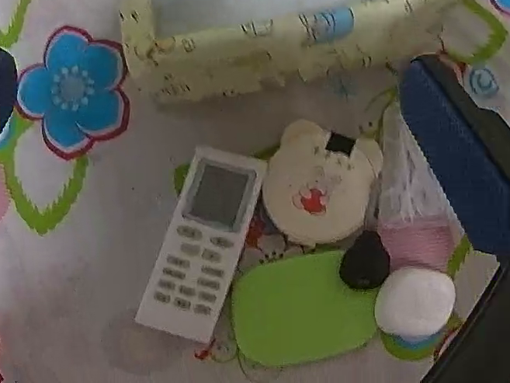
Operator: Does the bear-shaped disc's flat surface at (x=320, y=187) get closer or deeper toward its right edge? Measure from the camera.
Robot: deeper
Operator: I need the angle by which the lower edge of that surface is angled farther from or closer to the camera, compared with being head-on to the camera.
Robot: closer to the camera by 8 degrees
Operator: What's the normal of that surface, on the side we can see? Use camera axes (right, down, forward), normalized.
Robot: x=0.09, y=-0.12, z=-0.99
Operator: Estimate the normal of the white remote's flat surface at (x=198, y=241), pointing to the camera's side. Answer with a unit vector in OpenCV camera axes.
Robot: x=0.10, y=-0.11, z=-0.99
